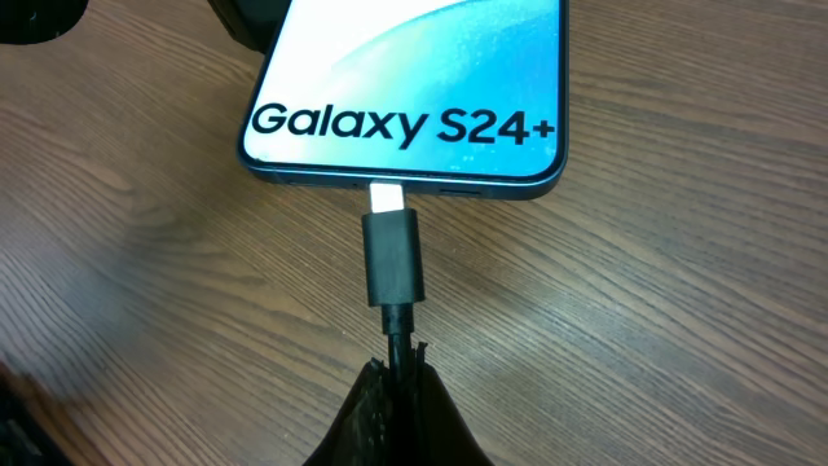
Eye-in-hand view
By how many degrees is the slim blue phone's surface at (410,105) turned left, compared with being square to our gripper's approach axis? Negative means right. 8
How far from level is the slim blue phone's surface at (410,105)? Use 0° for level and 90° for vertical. 8°.
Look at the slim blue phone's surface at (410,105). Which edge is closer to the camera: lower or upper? The lower edge.
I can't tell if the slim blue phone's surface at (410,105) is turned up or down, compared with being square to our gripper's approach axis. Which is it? Up.
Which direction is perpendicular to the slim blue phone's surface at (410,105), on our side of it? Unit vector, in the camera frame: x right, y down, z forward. [-0.10, -0.32, -0.94]
